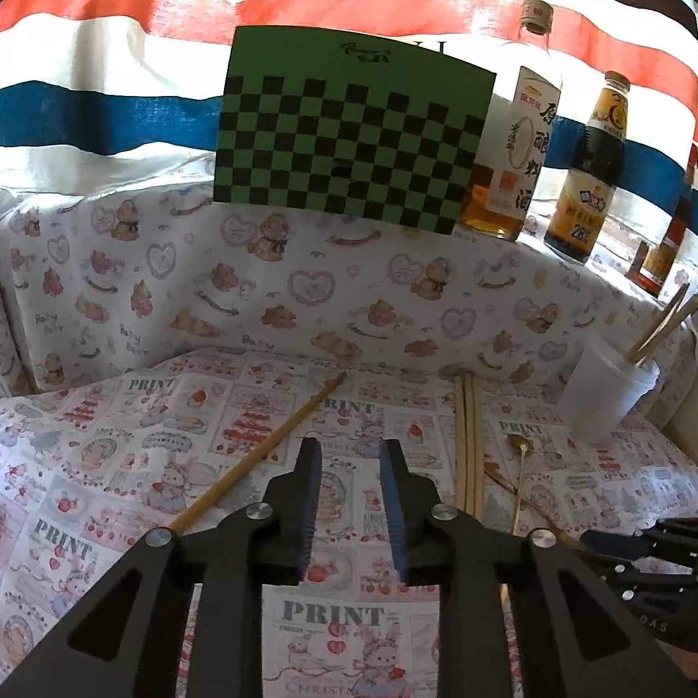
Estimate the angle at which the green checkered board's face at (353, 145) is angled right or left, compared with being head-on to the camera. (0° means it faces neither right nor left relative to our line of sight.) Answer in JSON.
{"direction": "right", "degrees": 3}
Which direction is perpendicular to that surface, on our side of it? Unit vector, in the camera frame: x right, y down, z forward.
[0.04, 0.62, -0.78]
